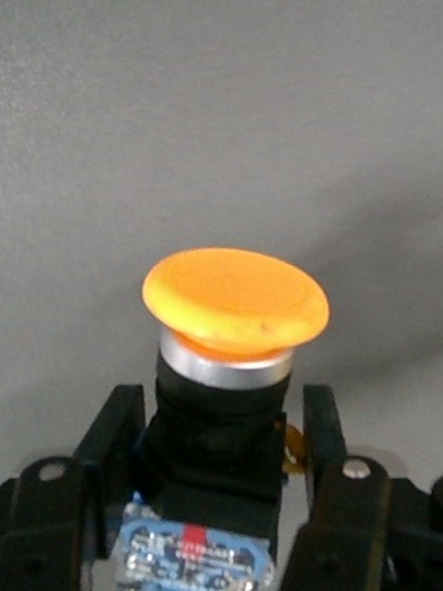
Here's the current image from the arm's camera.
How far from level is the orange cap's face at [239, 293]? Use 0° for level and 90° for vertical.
78 degrees
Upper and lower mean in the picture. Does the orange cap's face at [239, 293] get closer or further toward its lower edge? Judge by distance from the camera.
Closer
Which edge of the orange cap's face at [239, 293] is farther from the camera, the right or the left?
Right
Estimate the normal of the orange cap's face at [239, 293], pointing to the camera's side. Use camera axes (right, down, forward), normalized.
x=0.13, y=-0.82, z=-0.55
